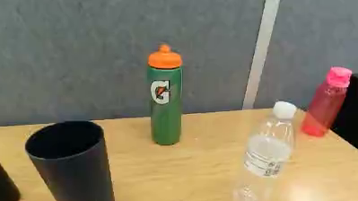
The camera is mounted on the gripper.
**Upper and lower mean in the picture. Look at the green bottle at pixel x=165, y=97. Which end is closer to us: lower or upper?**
upper

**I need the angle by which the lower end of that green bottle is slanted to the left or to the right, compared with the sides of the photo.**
right by 1 deg

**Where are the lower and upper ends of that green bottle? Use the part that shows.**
x=166, y=144 and x=164, y=44

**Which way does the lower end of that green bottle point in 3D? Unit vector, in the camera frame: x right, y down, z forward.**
[-0.02, 0.93, 0.38]

